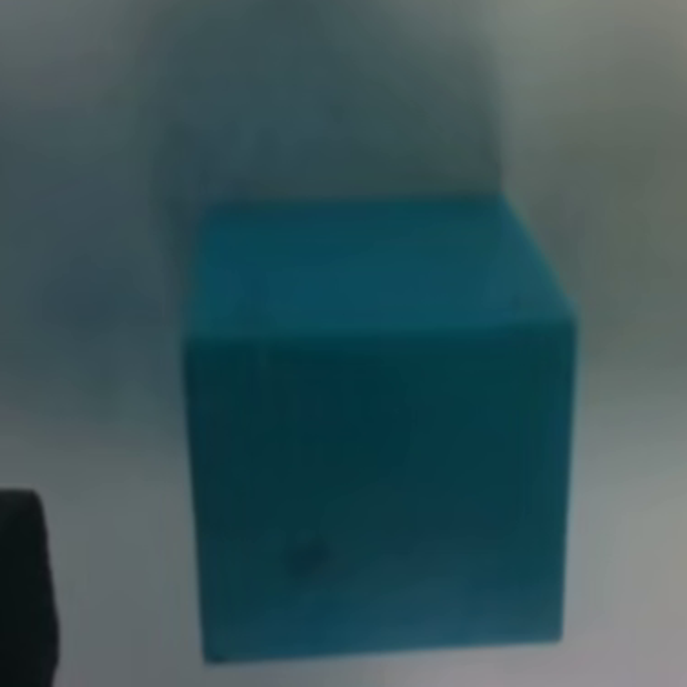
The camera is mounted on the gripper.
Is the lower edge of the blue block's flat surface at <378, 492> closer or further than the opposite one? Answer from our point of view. further
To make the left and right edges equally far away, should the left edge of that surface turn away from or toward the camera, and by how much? turn it away from the camera by 6°
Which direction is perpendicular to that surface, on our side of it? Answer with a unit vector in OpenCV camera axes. [0.06, 0.39, -0.92]
